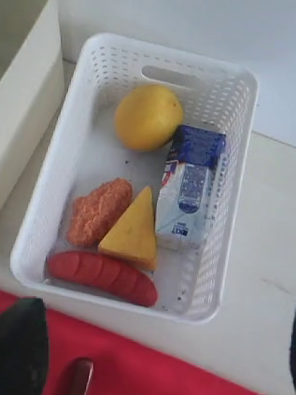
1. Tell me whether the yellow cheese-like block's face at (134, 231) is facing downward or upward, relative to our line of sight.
Upward.
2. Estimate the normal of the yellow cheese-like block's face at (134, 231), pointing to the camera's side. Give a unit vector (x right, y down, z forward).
(0.01, -0.35, -0.94)
